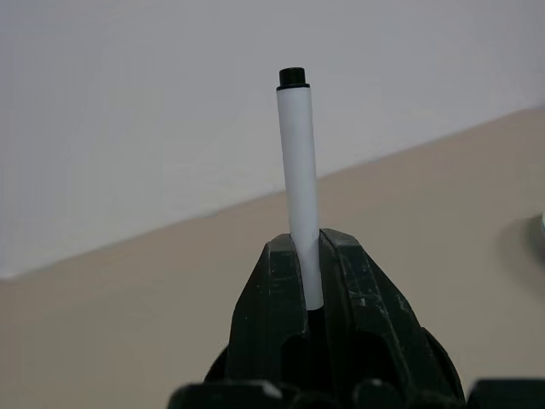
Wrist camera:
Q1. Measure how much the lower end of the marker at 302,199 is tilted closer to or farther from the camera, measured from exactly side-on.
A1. 8° farther

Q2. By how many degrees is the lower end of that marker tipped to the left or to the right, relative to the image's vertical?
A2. 6° right

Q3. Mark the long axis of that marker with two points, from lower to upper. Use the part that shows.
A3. 312,310 and 291,87

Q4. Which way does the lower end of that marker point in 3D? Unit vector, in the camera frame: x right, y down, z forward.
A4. x=0.11, y=0.99, z=0.13

